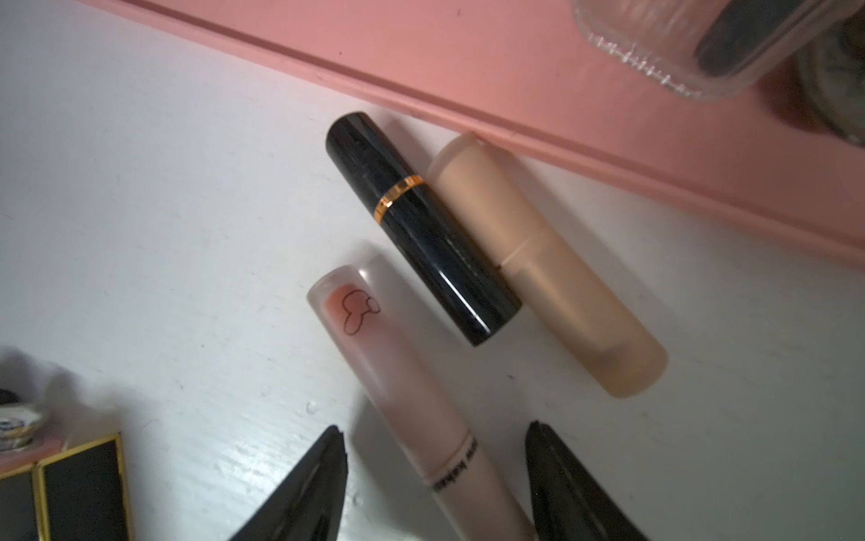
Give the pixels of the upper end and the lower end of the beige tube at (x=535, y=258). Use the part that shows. (x=444, y=147) and (x=644, y=389)
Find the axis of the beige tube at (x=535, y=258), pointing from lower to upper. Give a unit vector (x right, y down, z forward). [-0.63, -0.77, 0.14]
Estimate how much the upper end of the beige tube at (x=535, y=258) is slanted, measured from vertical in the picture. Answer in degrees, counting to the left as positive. 40
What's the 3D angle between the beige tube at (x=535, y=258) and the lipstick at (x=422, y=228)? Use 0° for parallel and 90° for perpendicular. 0°.
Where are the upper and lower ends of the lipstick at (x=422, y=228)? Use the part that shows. (x=337, y=119) and (x=500, y=328)
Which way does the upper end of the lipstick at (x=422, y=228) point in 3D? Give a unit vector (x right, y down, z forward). [-0.63, -0.76, 0.13]
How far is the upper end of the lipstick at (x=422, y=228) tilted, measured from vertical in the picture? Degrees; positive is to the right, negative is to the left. -38
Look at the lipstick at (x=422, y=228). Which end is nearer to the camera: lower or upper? Lower.
